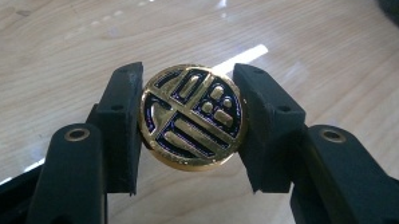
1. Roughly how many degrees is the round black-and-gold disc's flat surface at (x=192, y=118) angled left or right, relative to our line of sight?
1 degree left
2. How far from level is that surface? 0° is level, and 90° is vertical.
14 degrees
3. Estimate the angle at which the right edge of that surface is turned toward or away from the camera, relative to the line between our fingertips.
7 degrees toward
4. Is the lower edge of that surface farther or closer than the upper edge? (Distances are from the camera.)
Closer
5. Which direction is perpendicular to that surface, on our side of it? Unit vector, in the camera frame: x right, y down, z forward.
x=0.01, y=-0.29, z=-0.96
